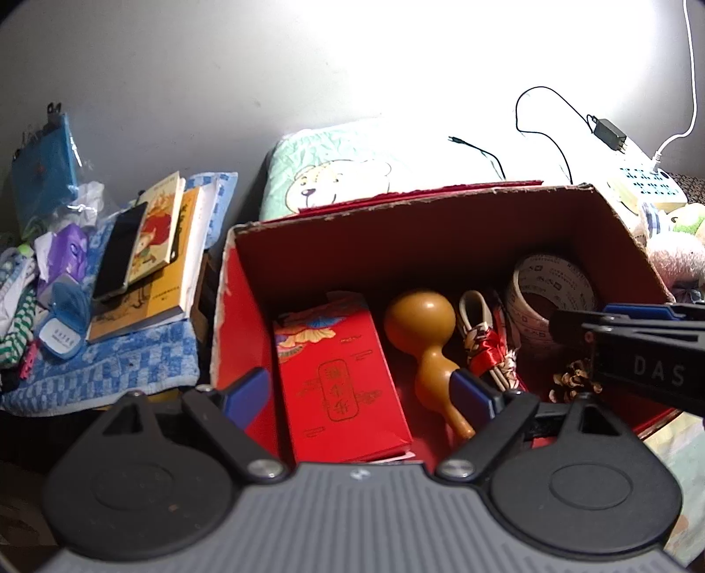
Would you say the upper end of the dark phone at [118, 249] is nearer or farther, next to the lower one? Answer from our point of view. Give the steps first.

Ends: upper [138, 198]; lower [103, 302]
Axis, lower to upper (right, down, forward): [-0.14, -0.83, 0.53]
Result: farther

